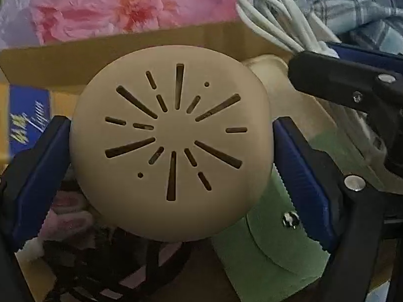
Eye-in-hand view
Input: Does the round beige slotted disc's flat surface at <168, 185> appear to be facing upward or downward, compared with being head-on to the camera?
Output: Up.
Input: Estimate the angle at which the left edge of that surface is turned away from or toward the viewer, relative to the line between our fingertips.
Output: Toward by 1°.
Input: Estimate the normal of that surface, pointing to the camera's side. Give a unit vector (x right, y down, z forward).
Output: x=0.12, y=-0.29, z=-0.95
